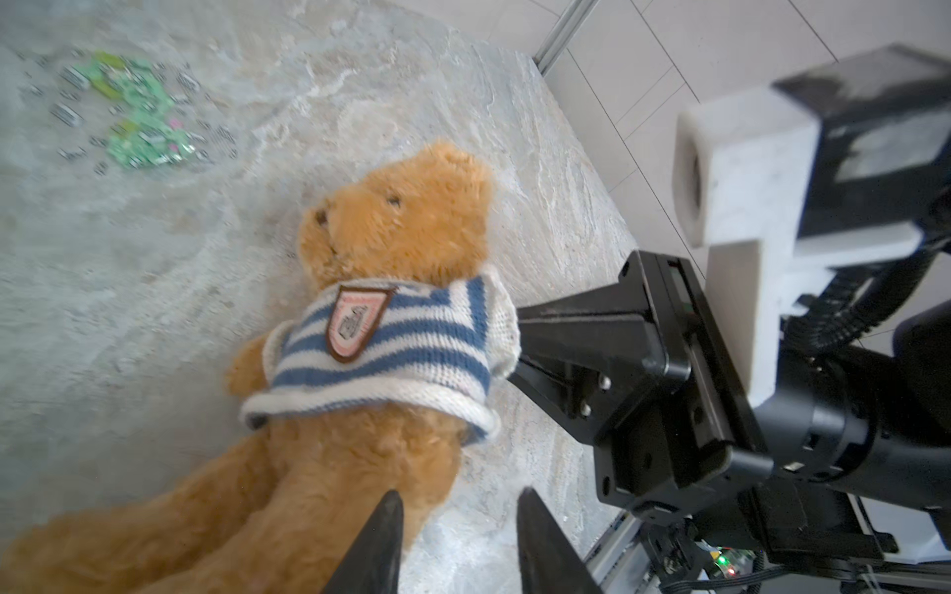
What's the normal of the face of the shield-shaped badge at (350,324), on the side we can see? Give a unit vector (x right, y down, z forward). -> (-0.32, -0.52, -0.79)
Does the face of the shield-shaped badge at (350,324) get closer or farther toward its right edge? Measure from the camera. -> closer
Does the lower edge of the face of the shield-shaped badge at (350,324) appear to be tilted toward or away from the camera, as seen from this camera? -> toward
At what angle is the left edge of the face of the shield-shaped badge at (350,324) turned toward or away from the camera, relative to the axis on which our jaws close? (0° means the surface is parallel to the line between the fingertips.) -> away by 21°
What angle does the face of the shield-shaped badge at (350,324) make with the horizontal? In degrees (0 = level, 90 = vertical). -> 51°
